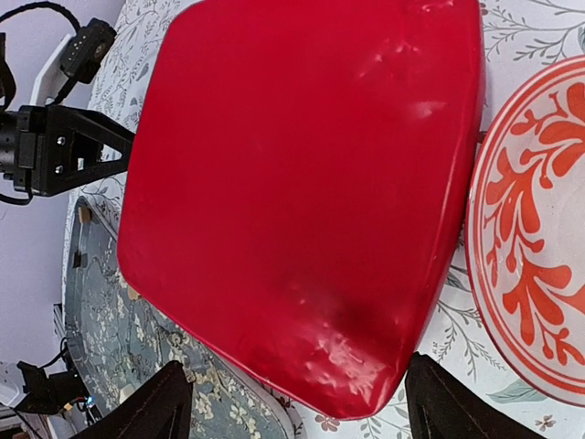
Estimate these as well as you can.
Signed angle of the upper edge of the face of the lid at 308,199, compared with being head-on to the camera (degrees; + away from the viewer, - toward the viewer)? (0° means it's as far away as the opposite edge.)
5
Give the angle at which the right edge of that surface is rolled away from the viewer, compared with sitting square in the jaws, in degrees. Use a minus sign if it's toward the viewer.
-29
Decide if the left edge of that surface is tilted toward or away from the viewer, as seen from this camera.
away
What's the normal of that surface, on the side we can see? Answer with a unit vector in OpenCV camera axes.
x=-0.49, y=-0.02, z=-0.87
